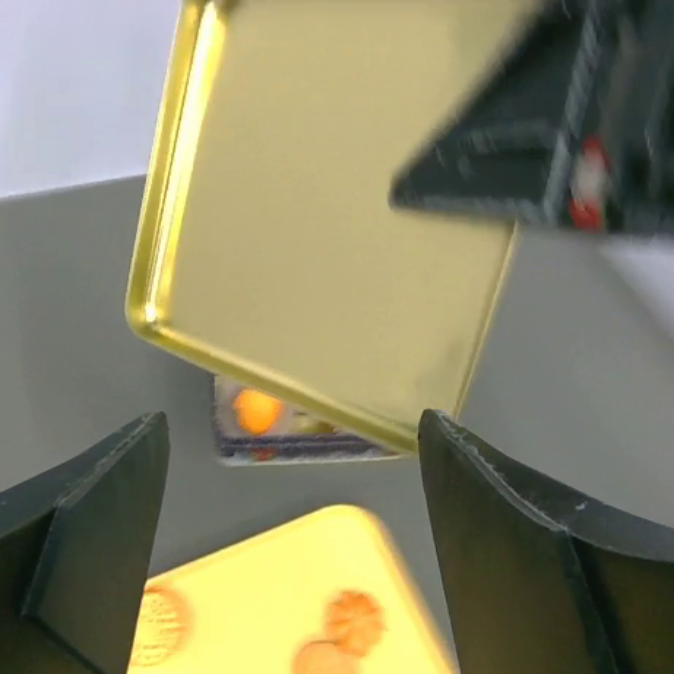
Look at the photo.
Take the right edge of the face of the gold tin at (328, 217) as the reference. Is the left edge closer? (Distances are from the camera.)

No.

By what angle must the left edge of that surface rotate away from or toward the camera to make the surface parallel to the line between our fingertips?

Turn it toward the camera by 33 degrees.

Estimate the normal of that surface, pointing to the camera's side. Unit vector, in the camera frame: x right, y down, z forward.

[-0.49, 0.06, -0.87]

